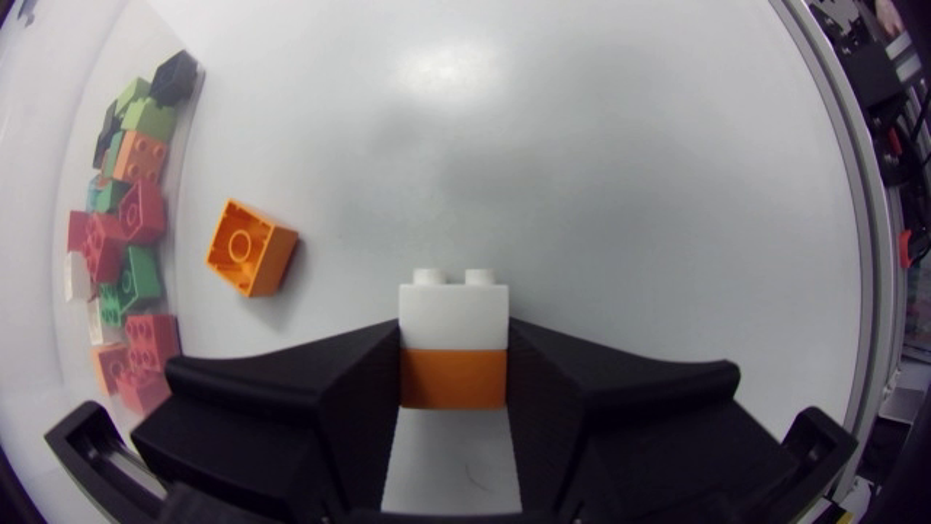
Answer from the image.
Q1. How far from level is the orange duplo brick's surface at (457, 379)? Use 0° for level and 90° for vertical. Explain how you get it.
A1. Normal (right, down, forward): (0.02, -0.04, -1.00)
Up: (-0.07, -0.05, -1.00)
Result: 5°

